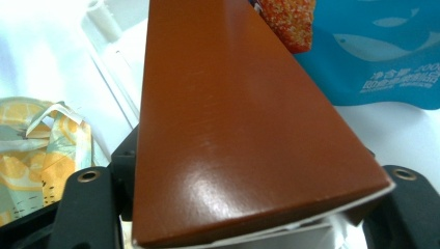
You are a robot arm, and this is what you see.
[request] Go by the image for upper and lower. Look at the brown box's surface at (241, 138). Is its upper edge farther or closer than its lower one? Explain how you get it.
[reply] Normal (right, down, forward): x=-0.04, y=-0.61, z=-0.79
Result: farther
